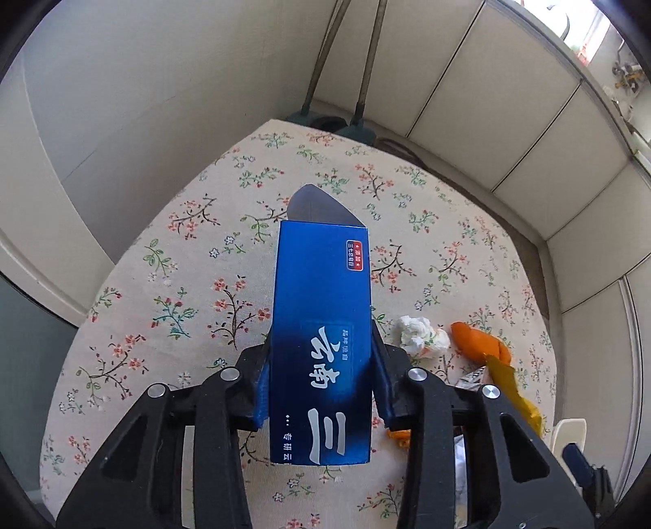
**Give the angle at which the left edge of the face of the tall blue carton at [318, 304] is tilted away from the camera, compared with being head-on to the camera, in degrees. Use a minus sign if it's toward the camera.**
-6

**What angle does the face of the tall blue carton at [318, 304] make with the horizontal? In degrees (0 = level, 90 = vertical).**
14 deg

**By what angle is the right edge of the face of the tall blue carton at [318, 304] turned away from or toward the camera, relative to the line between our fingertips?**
6 deg away from the camera

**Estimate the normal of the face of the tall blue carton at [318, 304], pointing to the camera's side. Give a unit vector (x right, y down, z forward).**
x=0.12, y=-0.30, z=-0.95

